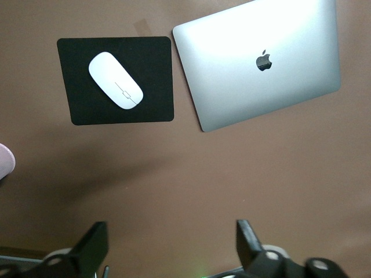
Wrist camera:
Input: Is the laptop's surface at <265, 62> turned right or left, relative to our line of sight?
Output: Right.
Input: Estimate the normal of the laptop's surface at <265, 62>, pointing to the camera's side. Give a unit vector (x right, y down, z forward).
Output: [0.08, 0.32, -0.95]
